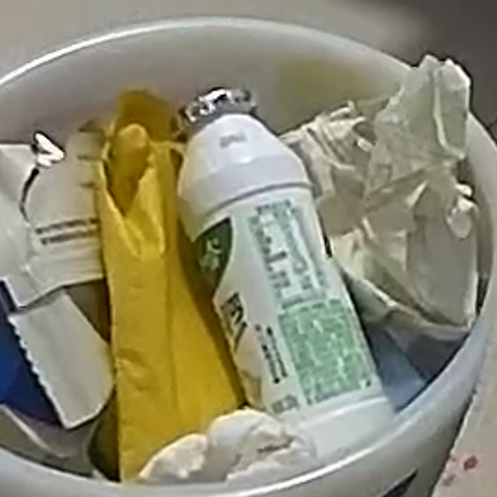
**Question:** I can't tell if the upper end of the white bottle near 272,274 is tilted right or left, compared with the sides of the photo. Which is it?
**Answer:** Left

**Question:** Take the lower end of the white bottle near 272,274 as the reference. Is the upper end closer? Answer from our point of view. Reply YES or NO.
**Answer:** NO

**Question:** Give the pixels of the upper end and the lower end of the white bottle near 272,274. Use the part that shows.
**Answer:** 205,96 and 340,452

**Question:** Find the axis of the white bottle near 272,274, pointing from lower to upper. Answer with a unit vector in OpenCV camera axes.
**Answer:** (-0.34, -0.90, 0.27)

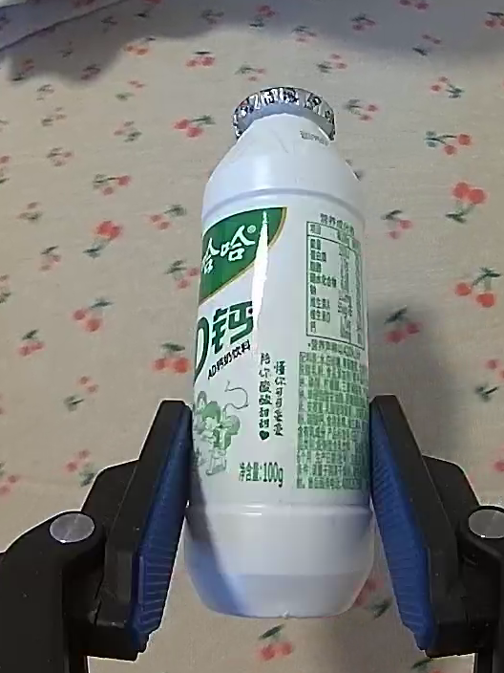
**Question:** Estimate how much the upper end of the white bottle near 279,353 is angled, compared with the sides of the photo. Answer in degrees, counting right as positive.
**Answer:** 0

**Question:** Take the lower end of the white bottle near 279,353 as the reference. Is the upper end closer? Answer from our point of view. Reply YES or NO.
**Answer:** NO

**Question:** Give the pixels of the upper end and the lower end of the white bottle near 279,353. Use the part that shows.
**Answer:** 280,87 and 278,617

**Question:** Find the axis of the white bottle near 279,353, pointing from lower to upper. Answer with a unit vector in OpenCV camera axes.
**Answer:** (0.02, -0.96, 0.28)

